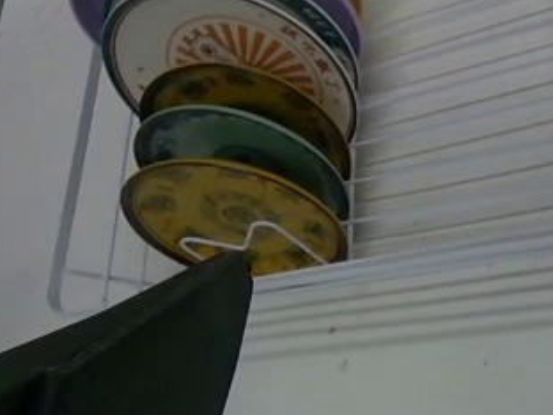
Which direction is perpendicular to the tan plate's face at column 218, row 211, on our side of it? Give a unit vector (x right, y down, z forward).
[-0.30, 0.66, -0.69]
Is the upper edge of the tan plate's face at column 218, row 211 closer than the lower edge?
Yes.
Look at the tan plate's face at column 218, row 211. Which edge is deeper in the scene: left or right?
The left edge.
